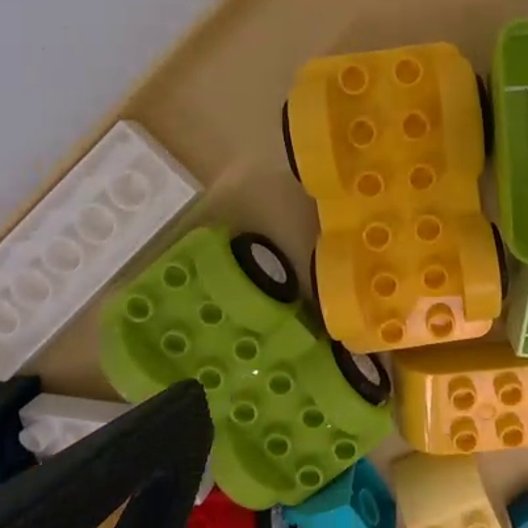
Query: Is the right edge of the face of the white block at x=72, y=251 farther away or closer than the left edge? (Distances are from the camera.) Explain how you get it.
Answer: Normal (right, down, forward): [-0.32, 0.24, -0.92]
Result: closer
